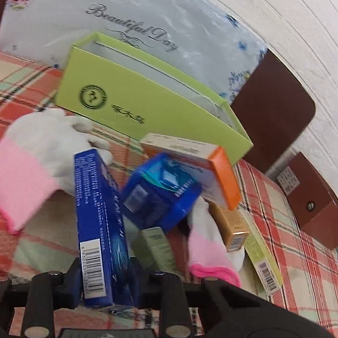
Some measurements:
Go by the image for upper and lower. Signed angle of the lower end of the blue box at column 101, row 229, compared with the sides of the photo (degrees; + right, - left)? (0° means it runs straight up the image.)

7

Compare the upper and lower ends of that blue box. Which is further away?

upper

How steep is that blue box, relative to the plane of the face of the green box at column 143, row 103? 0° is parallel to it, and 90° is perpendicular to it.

73 deg

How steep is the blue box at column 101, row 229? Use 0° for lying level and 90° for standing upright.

1 deg

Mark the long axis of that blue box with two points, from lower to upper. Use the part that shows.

column 111, row 308 and column 92, row 149

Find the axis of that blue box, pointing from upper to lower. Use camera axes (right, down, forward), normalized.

x=0.27, y=0.73, z=-0.63

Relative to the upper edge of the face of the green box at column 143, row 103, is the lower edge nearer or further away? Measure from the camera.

further away

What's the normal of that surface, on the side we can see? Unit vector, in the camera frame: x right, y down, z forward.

x=0.03, y=0.65, z=-0.76

